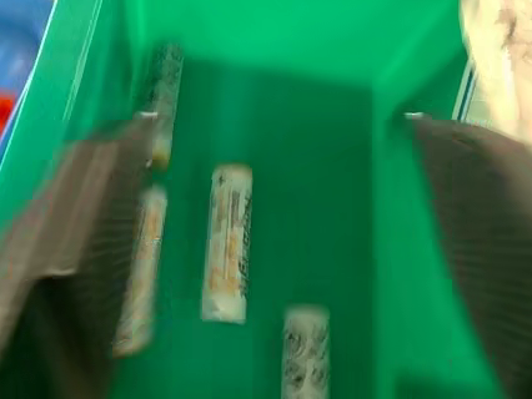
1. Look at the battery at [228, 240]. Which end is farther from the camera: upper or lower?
Upper.
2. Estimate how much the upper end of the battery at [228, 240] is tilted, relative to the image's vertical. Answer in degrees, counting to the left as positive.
-3
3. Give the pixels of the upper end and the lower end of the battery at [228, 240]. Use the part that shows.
[232, 164] and [223, 321]
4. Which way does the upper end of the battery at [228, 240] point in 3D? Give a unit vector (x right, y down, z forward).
[0.04, -0.97, 0.23]
